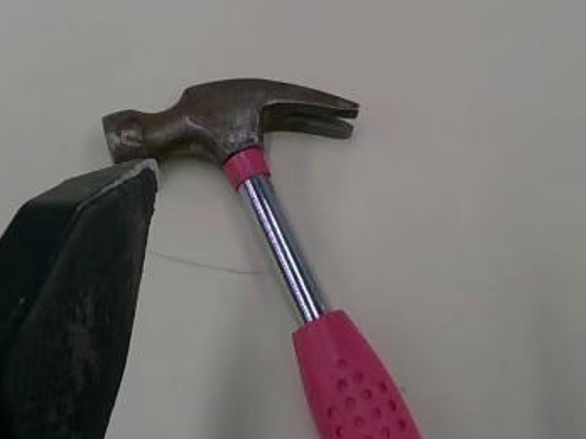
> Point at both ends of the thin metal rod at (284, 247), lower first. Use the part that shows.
(316, 319) and (252, 176)
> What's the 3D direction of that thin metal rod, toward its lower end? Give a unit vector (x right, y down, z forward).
x=0.40, y=0.86, z=-0.31
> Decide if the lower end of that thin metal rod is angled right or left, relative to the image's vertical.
right
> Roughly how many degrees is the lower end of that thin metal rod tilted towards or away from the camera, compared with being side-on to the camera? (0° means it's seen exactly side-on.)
towards the camera by 17 degrees
